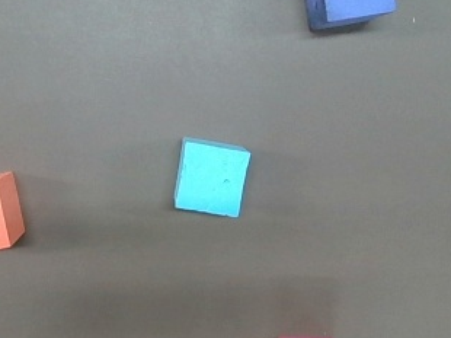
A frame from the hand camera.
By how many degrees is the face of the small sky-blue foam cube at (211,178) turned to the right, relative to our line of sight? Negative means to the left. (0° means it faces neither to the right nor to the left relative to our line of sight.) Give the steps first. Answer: Normal (right, down, forward): (0.12, 0.17, -0.98)
Result: 6
